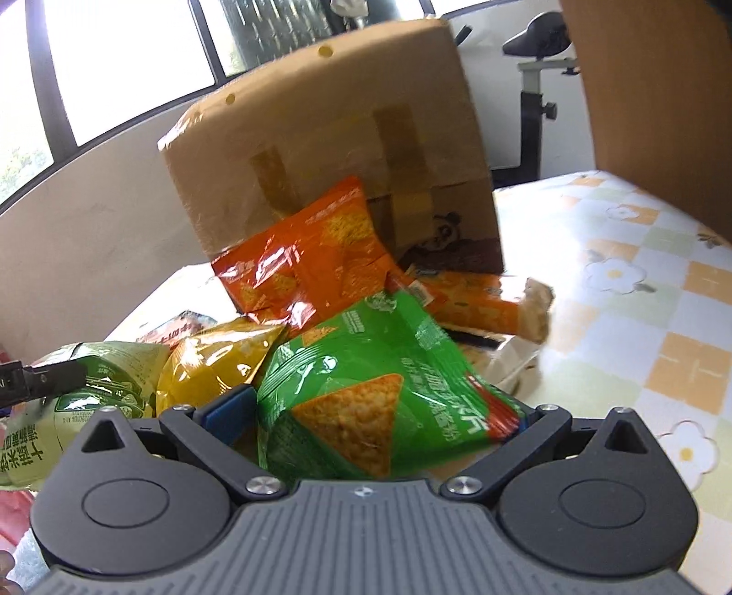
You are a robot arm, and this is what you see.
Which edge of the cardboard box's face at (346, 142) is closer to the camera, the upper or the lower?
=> upper
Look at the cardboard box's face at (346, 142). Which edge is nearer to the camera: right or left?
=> right
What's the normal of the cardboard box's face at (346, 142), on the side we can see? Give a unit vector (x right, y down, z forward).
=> [-0.20, 0.58, -0.79]
